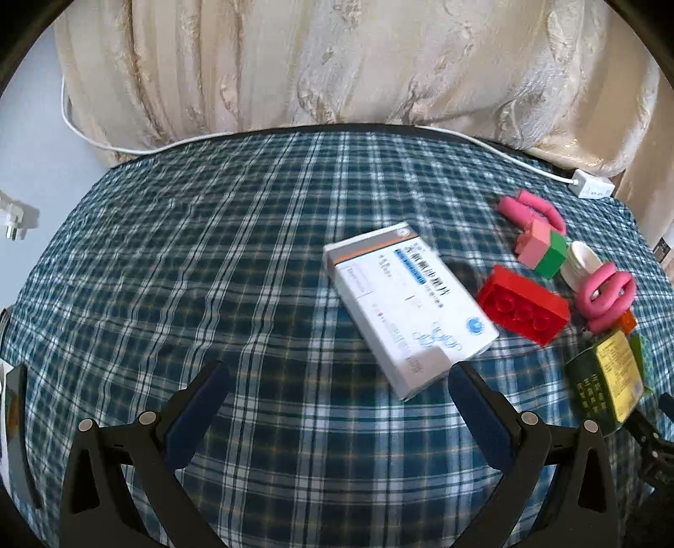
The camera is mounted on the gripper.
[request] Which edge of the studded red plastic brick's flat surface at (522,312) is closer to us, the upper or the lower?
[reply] The upper edge.
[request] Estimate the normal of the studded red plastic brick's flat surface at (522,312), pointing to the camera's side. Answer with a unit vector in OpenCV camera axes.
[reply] [-0.54, 0.56, -0.63]
